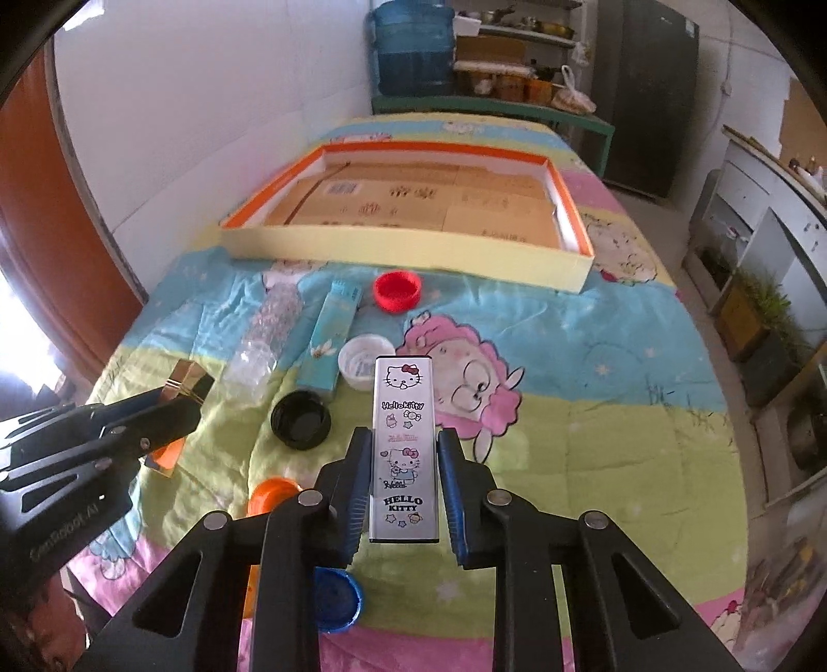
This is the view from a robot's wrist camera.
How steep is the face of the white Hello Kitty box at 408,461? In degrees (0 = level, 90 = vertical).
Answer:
2 degrees
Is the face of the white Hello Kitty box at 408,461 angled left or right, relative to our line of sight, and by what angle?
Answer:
2 degrees left
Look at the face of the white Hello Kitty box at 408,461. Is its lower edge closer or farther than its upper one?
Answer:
closer
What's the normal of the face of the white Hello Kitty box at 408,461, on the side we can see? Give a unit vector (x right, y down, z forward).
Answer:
(-0.02, -0.61, -0.79)
